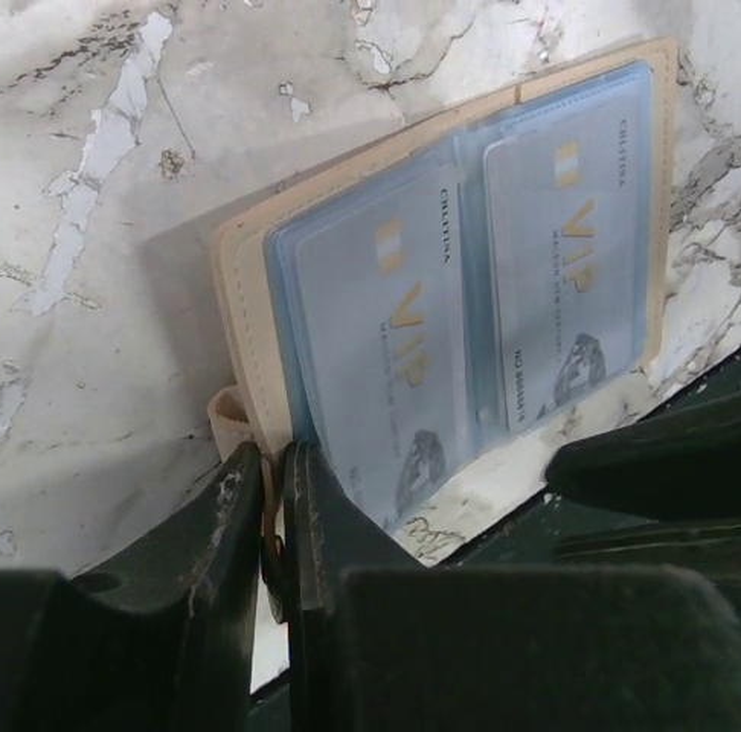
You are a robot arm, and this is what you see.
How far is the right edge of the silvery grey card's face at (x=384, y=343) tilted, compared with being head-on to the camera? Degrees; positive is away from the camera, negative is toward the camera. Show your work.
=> Normal (right, down, forward): [0.67, 0.26, -0.69]
Result: 45
